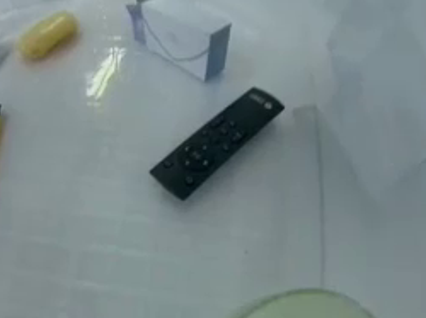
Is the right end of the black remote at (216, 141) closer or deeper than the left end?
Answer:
deeper
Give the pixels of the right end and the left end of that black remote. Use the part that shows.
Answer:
(274, 93) and (163, 188)
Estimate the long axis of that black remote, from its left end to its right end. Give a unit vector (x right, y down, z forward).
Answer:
x=0.67, y=-0.60, z=0.43
